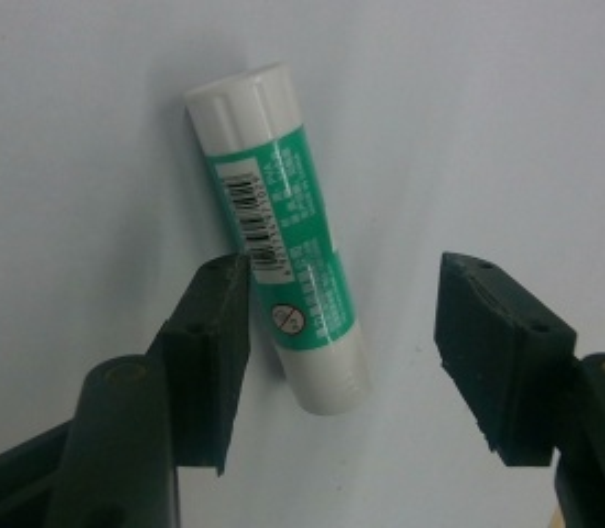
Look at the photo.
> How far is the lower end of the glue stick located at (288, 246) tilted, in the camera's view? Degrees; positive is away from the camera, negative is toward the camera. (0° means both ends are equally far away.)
25
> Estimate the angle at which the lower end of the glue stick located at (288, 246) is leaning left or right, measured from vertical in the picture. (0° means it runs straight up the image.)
18 degrees right
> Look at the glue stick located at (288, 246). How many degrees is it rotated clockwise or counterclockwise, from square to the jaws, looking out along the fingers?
17 degrees counterclockwise
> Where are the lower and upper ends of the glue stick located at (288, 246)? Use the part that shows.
(343, 412) and (232, 77)
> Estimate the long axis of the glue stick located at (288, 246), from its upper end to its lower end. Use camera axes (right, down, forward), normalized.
x=0.28, y=0.87, z=0.41
